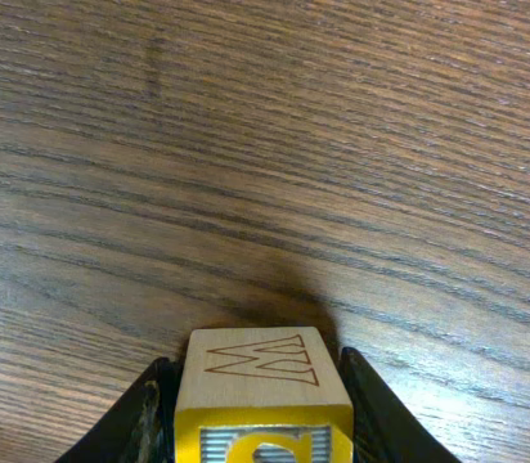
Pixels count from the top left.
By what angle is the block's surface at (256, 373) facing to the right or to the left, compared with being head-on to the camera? to the left by 1°
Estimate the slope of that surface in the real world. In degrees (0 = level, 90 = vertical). 87°
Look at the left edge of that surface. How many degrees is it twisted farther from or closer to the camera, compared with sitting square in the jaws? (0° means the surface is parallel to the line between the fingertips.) farther from the camera by 2°
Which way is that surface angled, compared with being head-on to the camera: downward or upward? upward
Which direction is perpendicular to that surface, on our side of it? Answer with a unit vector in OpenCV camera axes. x=-0.01, y=-0.97, z=-0.24
